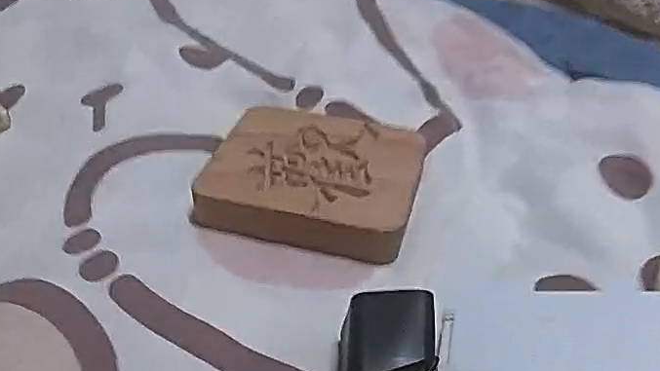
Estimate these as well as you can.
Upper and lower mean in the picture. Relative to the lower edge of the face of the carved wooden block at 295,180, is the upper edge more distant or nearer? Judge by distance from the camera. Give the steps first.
Normal (right, down, forward): [0.01, -0.79, -0.62]
Result: More distant
